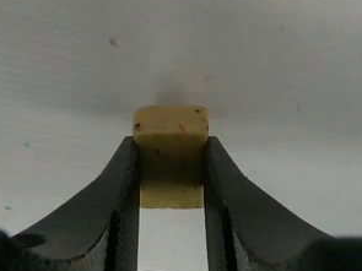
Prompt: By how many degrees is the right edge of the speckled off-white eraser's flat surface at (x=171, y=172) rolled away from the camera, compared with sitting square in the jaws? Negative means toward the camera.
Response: 3

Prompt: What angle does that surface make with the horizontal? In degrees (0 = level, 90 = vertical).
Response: 12°

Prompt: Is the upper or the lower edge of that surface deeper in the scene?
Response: lower

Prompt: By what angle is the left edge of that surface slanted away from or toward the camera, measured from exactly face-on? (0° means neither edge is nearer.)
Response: toward by 2°

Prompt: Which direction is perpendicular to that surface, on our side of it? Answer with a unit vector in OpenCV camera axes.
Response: (0.05, 0.49, -0.87)

